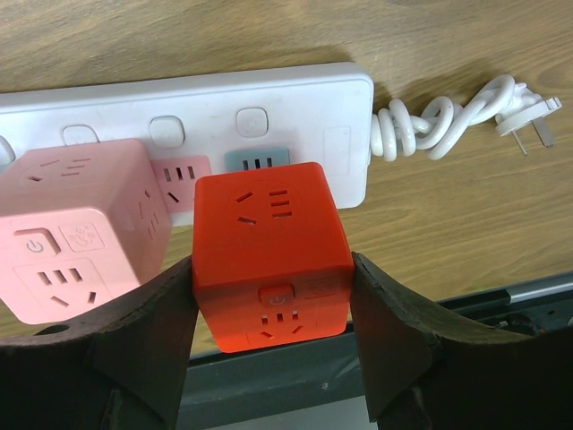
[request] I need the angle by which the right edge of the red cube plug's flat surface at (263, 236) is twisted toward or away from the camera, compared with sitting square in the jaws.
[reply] 1 degree toward the camera
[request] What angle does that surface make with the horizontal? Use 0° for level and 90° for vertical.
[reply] 77 degrees
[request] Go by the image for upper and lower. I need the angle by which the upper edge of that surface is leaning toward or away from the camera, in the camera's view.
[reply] 38 degrees away from the camera
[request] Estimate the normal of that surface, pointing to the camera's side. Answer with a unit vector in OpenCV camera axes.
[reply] [-0.03, -0.66, -0.75]
